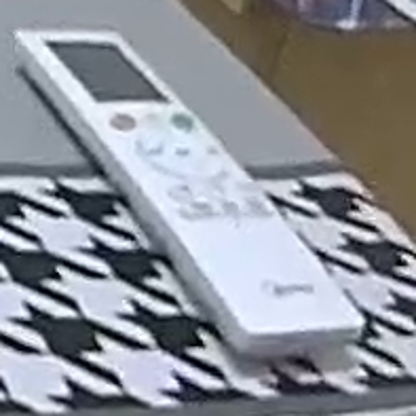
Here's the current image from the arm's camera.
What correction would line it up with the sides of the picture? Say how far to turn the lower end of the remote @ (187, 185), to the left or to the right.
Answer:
turn it to the left by 39°
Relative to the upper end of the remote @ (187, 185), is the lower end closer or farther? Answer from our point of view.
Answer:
closer
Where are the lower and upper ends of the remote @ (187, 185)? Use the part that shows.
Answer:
(325, 365) and (38, 12)
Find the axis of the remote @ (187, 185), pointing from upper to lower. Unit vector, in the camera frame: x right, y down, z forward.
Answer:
(0.48, 0.54, -0.69)
